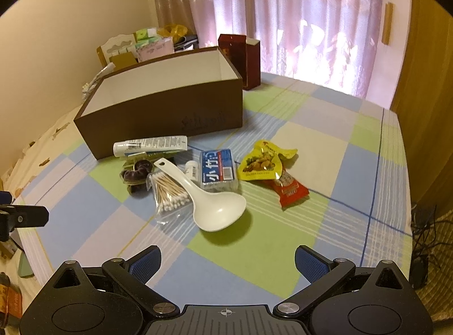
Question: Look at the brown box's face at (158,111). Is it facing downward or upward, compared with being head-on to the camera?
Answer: Down.

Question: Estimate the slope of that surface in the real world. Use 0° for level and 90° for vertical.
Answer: 87°.

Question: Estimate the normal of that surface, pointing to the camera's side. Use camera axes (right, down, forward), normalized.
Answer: x=0.19, y=0.72, z=-0.67

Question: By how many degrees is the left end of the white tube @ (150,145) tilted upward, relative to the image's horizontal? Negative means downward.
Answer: -6

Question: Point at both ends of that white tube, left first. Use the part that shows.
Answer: (113,149) and (187,142)

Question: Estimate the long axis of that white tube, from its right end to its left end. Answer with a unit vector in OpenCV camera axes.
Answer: x=-0.98, y=0.06, z=-0.21

